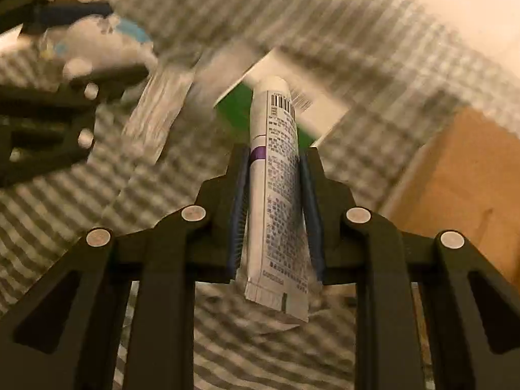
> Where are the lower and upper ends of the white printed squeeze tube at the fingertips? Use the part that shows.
<281, 322> and <271, 76>
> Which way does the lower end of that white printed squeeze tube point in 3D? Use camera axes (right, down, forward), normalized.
(0.00, 0.87, -0.49)
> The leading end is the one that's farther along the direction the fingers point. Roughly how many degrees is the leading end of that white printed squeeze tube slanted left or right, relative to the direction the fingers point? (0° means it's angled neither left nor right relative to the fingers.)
left by 2°
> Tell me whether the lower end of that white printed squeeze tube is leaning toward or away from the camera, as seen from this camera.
toward the camera
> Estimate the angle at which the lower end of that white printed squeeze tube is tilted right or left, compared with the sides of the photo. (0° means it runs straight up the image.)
right by 2°
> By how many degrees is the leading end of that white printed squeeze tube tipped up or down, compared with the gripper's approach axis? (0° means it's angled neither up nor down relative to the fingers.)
up by 23°
